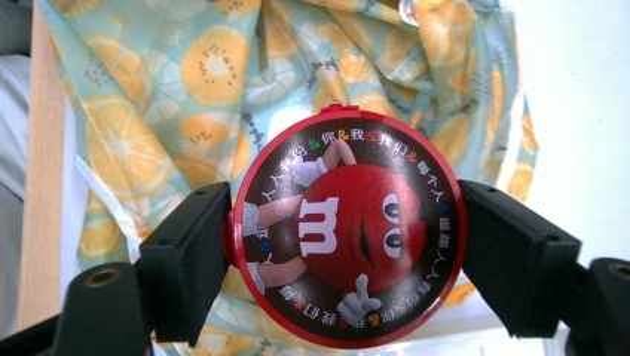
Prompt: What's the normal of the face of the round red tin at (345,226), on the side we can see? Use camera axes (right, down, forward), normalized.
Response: (0.04, -0.01, -1.00)

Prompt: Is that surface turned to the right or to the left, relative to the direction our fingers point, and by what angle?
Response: right by 2°

